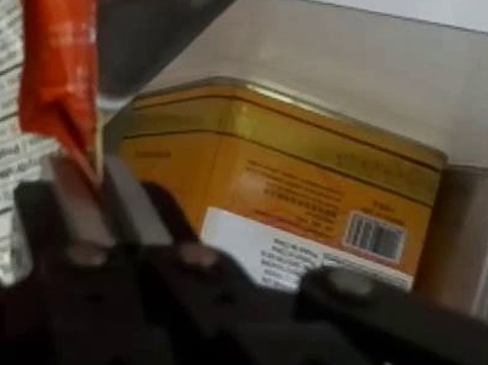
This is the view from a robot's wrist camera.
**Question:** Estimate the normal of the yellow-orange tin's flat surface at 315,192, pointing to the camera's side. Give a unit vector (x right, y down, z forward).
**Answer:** [0.45, -0.01, -0.89]

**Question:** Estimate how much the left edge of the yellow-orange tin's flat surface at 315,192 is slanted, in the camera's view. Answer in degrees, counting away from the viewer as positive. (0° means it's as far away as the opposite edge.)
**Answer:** -30

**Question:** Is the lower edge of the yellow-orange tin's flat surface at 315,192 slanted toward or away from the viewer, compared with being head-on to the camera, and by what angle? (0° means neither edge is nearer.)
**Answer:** 0°

